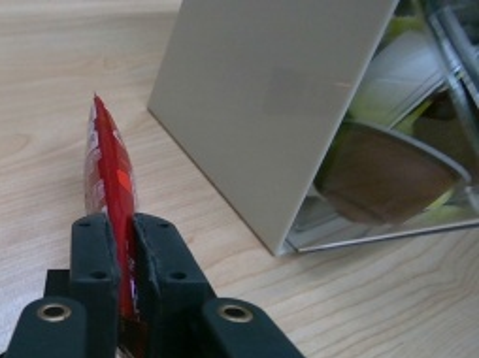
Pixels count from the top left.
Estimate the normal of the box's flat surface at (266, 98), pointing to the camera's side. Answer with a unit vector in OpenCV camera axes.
(-0.67, 0.20, -0.71)

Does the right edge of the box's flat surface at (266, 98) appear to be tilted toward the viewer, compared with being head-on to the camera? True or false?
true

